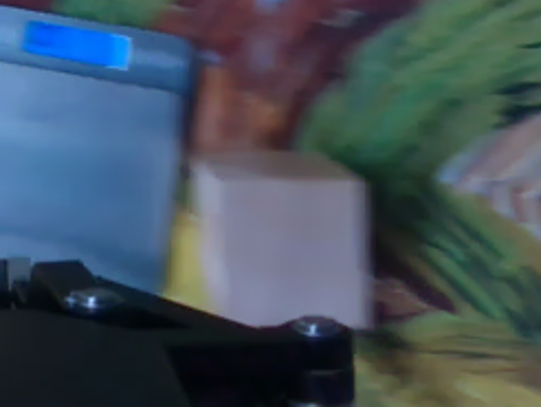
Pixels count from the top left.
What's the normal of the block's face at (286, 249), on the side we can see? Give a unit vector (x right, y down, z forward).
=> [0.19, 0.24, -0.95]
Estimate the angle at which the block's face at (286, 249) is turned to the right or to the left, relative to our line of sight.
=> 12 degrees right
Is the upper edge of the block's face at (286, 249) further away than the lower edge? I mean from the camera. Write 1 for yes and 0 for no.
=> 0
